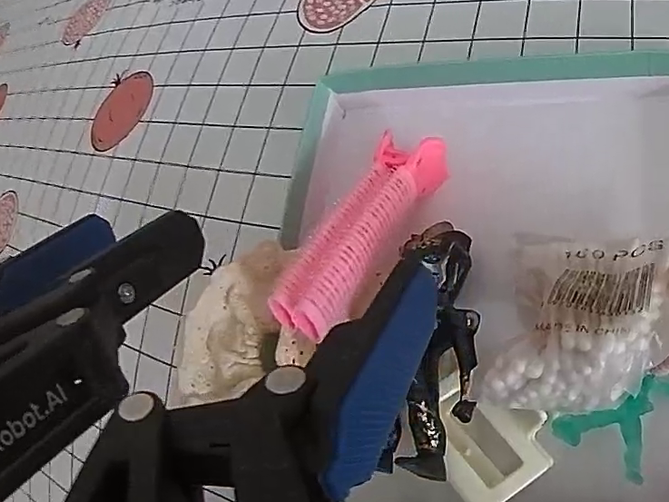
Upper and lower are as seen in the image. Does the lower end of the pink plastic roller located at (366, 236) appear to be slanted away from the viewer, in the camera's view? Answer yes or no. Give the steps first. Ends: lower (294, 333); upper (441, 140)
Axis, upper to lower (right, down, forward): (-0.56, 0.68, -0.47)
Result: No.
